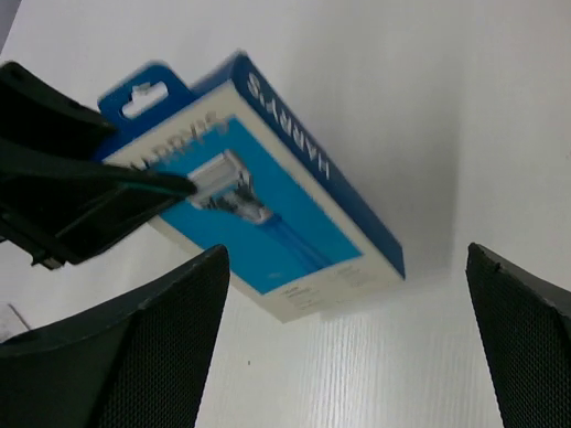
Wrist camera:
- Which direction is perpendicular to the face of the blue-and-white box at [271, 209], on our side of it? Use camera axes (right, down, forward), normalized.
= (-0.04, 0.71, -0.71)
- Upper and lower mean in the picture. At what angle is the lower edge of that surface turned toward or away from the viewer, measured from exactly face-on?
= Away by 44 degrees
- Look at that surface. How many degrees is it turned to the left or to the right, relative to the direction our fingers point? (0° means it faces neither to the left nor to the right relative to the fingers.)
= Right by 3 degrees
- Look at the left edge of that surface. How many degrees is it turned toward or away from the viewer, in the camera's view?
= Away by 5 degrees
